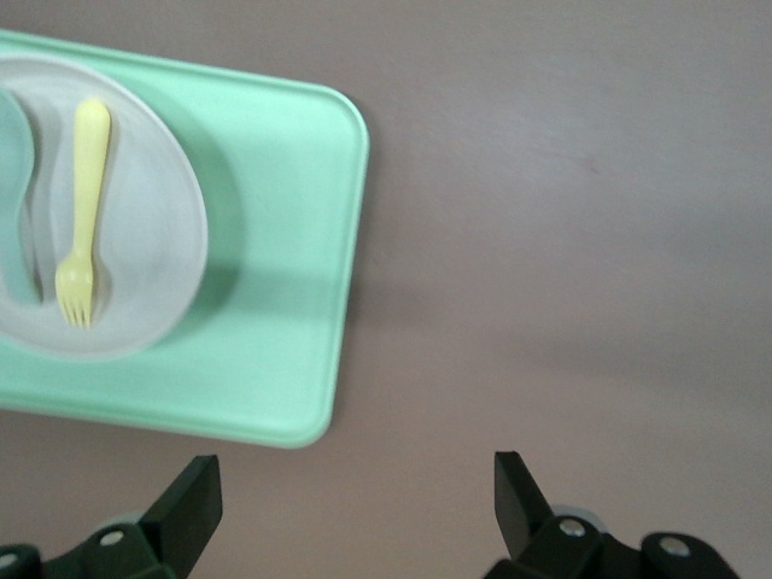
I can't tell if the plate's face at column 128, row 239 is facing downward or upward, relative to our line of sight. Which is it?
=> down
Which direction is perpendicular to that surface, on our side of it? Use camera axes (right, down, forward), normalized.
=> [-0.01, 0.29, -0.96]
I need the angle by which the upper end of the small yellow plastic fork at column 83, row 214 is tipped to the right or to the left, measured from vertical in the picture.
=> 6° right
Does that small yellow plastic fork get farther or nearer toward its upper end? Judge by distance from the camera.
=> nearer
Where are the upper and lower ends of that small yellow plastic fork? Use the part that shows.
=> column 96, row 98 and column 71, row 327
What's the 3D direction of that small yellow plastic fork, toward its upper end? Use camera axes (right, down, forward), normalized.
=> [0.28, -0.92, -0.27]
